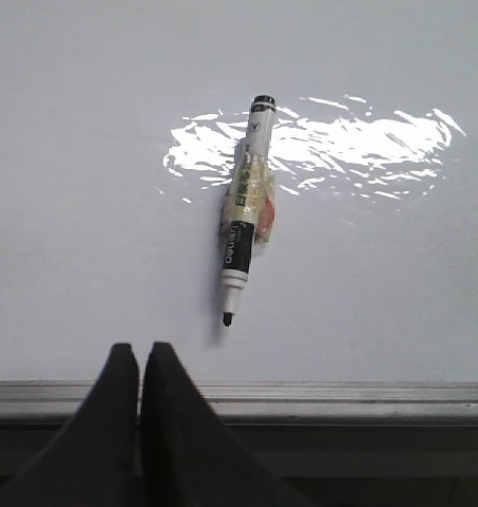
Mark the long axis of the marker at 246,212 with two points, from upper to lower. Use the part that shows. 266,95 and 227,326
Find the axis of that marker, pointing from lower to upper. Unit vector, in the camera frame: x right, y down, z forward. x=0.16, y=-0.95, z=0.25
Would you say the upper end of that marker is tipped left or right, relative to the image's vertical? right
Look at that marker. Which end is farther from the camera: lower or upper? upper
